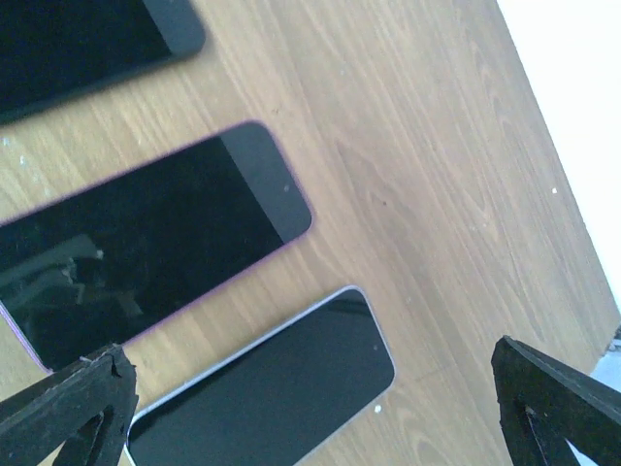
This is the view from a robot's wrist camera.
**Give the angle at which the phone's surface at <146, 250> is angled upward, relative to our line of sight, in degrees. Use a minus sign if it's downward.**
3

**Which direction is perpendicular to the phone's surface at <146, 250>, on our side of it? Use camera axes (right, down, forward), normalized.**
x=0.46, y=-0.09, z=-0.88

